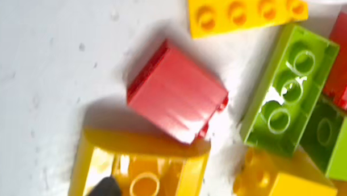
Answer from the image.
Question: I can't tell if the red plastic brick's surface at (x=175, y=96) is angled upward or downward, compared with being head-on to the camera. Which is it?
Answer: down

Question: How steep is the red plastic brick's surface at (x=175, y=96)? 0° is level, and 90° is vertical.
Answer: 2 deg

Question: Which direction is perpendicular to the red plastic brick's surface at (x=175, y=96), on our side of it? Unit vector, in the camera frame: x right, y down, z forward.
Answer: [0.12, 0.40, -0.91]

